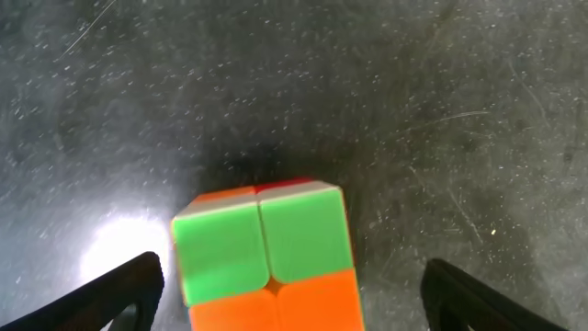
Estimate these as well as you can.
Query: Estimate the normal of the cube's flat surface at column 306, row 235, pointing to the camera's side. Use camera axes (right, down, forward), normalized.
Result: x=0.14, y=-0.01, z=-0.99
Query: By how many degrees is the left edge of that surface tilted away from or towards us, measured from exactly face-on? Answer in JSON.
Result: {"direction": "towards", "degrees": 11}
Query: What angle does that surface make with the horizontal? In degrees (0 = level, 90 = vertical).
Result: 1°.
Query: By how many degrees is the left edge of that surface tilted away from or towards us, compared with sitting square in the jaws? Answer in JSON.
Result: {"direction": "towards", "degrees": 8}
